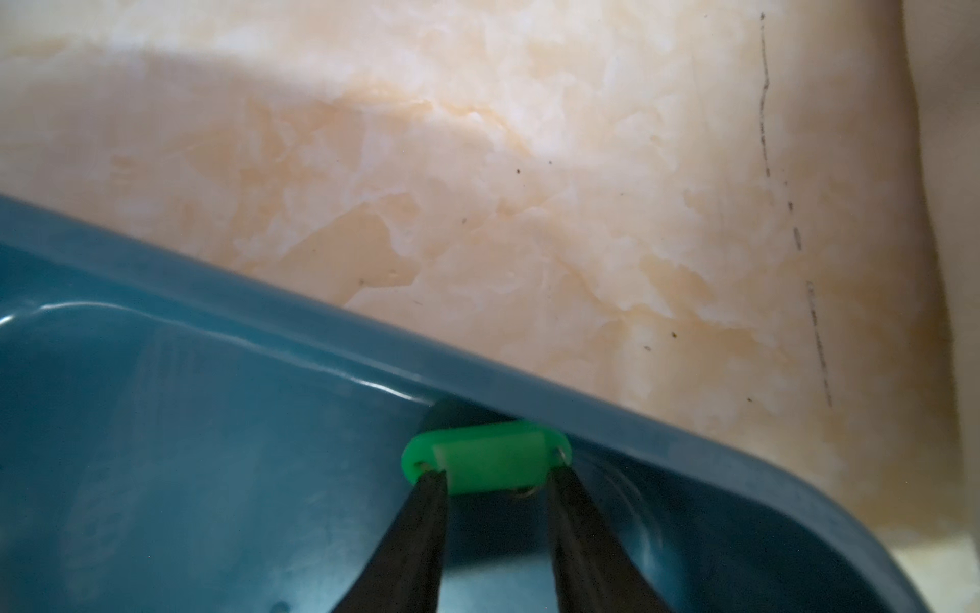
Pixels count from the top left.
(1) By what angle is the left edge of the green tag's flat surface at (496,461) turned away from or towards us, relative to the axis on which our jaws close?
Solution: Away from us by 3°.
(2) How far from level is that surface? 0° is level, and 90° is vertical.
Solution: 15°.
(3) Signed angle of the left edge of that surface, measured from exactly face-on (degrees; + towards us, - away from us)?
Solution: -4
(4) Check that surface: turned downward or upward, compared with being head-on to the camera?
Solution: Downward.
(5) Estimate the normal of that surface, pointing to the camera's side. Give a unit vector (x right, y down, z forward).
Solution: [-0.07, 0.11, -0.99]
